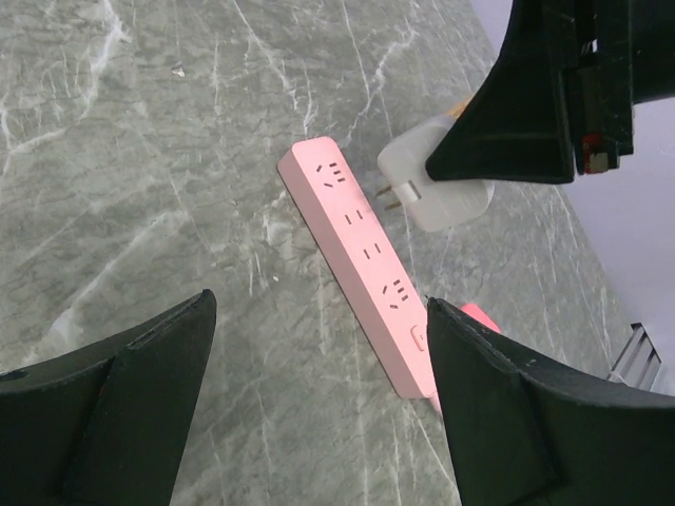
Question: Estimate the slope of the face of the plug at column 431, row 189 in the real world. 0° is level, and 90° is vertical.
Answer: 83°.

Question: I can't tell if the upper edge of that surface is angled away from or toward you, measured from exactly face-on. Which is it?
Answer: Toward me.

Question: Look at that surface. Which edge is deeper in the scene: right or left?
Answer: The left edge.

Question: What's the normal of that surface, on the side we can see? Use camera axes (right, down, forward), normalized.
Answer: x=-0.40, y=0.52, z=-0.75

